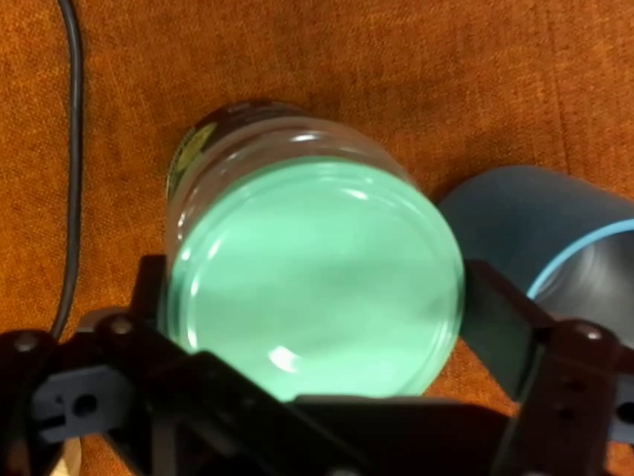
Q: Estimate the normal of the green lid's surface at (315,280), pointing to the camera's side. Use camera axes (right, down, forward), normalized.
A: x=0.24, y=0.24, z=-0.94
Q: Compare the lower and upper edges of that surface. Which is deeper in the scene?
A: lower
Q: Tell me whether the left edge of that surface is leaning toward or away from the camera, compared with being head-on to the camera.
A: toward
